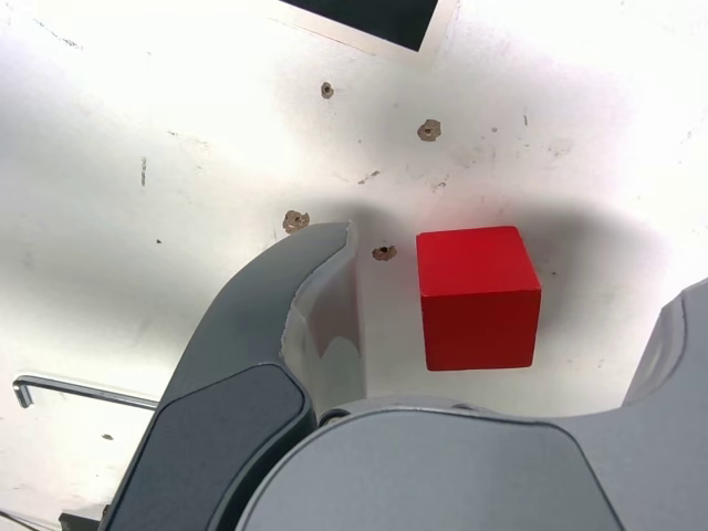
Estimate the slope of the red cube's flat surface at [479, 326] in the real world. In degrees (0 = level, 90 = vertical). 5°
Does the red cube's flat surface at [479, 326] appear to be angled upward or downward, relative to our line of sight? down
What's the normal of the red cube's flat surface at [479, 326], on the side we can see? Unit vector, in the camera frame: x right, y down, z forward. [-0.08, 0.52, -0.85]
